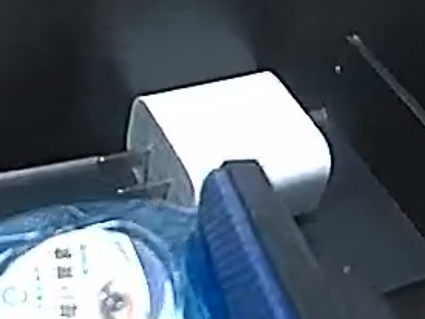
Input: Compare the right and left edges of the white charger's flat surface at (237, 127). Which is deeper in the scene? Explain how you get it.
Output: Normal (right, down, forward): [0.19, -0.71, -0.68]
Result: the right edge
